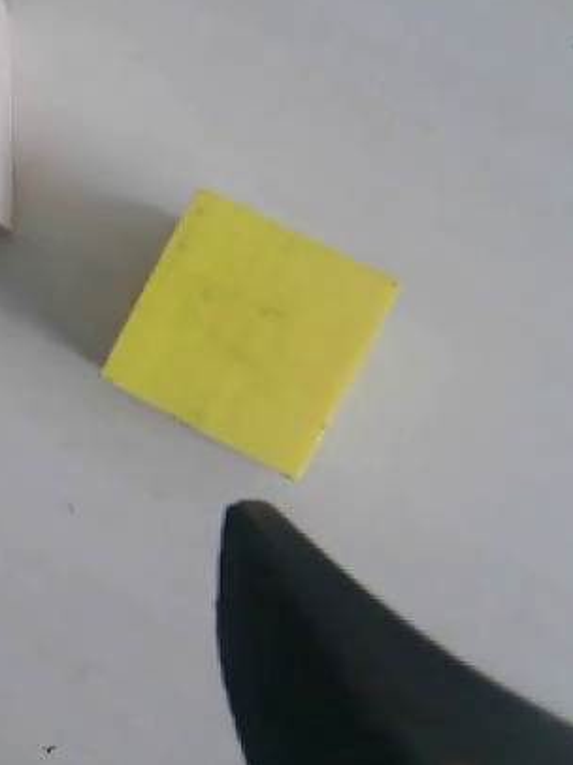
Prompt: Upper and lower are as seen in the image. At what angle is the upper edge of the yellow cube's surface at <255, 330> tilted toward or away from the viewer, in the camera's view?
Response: 4° away from the viewer.

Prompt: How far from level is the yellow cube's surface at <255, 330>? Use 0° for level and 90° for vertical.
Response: 1°.

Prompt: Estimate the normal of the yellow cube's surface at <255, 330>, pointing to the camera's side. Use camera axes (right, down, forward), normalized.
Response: (0.07, -0.01, -1.00)

